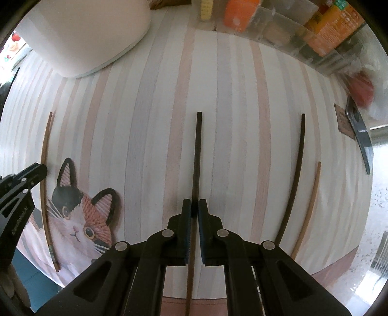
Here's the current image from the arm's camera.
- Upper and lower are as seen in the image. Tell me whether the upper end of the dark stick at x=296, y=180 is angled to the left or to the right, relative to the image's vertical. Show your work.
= Ends: upper x=303, y=113; lower x=275, y=245
Result: right
